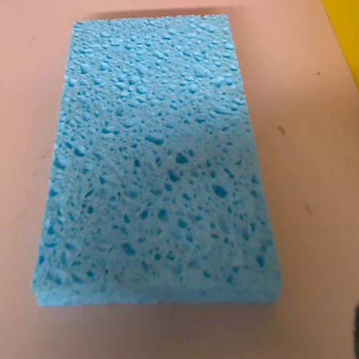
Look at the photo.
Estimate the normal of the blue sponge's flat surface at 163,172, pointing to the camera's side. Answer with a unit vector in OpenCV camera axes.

(0.00, -0.55, -0.83)

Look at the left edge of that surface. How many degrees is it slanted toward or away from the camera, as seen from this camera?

2 degrees away

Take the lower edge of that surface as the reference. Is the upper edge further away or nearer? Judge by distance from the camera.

further away

